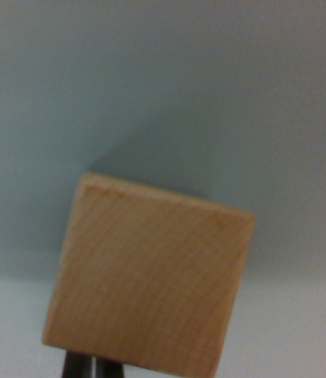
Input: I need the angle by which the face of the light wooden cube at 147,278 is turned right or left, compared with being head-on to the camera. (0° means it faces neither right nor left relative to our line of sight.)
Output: Right by 7 degrees
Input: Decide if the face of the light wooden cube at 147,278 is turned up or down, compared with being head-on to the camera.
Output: Down
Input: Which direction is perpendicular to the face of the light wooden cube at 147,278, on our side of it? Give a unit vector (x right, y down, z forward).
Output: (0.15, 0.10, -0.98)
